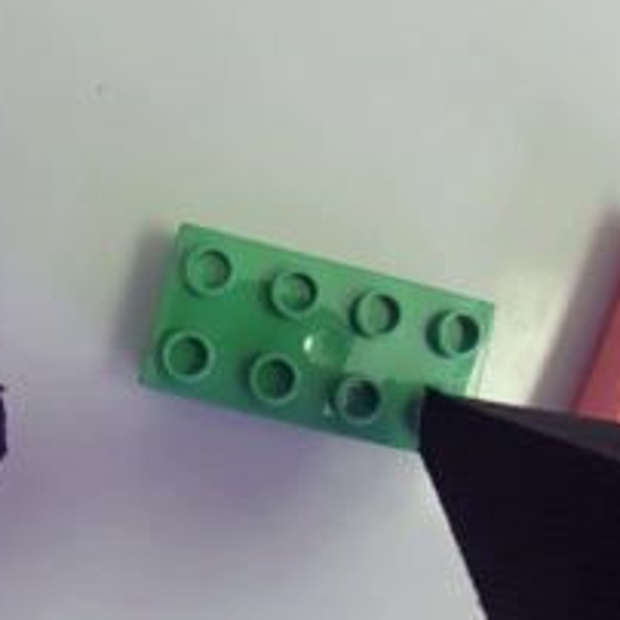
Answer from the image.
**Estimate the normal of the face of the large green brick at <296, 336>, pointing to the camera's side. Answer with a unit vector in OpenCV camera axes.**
x=0.11, y=-0.04, z=-0.99

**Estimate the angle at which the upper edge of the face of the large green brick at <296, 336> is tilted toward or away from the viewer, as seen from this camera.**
0°.

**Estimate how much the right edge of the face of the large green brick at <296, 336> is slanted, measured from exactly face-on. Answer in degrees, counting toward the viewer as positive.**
-5

